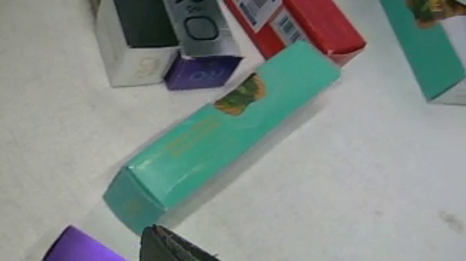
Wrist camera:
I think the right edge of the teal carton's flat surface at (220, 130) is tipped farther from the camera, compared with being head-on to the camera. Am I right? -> Yes.
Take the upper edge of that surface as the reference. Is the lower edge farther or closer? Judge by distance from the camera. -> Closer.
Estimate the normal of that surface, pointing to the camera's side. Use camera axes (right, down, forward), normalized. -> (0.44, -0.49, -0.76)
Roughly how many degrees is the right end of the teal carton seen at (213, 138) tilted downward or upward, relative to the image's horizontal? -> 37° upward.
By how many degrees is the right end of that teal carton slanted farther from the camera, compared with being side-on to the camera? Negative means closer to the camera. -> 40
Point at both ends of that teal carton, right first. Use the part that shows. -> (326, 54) and (113, 212)
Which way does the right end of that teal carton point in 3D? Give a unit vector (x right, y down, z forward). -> (0.60, -0.47, 0.65)
